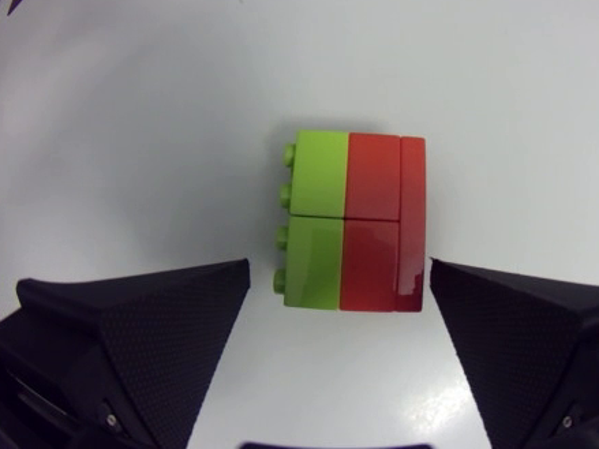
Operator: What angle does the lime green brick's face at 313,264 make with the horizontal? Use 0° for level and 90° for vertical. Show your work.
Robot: Normal (right, down, forward): [-0.14, -0.09, -0.99]
Up: [-0.13, -0.10, -0.99]
Result: 0°
